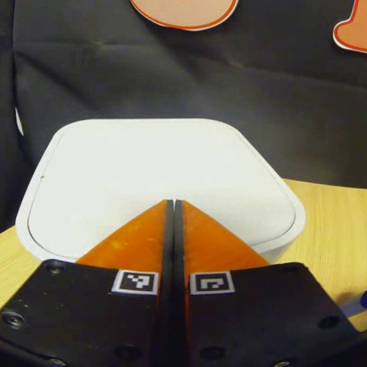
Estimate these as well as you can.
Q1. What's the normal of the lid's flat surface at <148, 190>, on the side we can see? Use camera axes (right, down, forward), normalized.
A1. (0.10, -0.72, -0.68)

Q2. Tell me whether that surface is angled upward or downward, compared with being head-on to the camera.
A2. Up

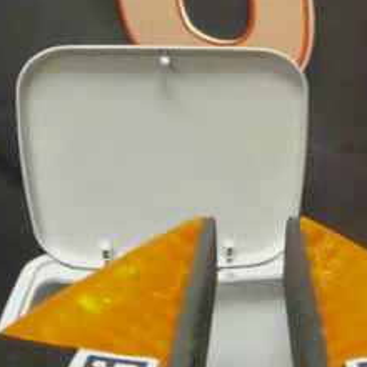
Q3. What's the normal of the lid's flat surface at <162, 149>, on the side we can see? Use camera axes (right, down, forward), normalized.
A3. (0.08, 0.49, -0.87)

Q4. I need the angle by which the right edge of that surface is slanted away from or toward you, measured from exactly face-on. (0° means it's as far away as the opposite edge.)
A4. 3 degrees away

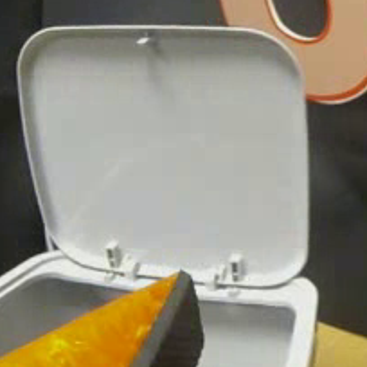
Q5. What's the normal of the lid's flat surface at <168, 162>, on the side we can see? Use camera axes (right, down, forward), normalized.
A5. (-0.27, 0.39, -0.88)

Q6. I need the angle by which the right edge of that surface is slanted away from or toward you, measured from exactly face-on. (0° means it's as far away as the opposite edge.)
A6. 18 degrees toward

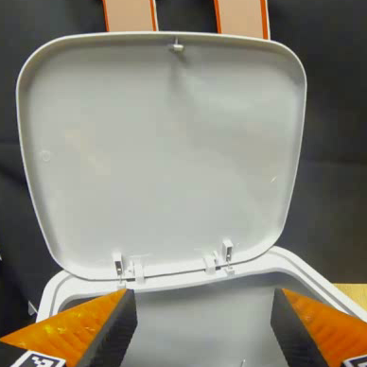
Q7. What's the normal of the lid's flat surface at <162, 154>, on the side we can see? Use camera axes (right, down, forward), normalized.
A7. (0.24, 0.45, -0.86)

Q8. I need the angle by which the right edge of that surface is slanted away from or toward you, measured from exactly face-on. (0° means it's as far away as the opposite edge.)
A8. 11 degrees away

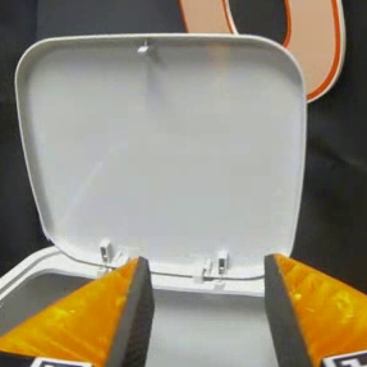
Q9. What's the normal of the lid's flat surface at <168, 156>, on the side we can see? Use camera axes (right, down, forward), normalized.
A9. (-0.16, 0.44, -0.88)

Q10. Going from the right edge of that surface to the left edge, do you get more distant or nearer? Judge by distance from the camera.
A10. More distant

